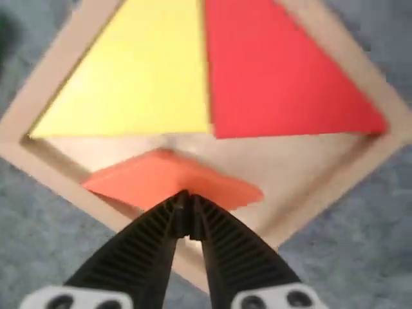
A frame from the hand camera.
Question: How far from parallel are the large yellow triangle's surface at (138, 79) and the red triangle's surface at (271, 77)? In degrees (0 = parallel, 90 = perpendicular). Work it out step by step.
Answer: Normal (right, down, forward): x=-0.03, y=0.37, z=-0.93
Other normal: x=0.02, y=0.37, z=-0.93
Result: 3 degrees

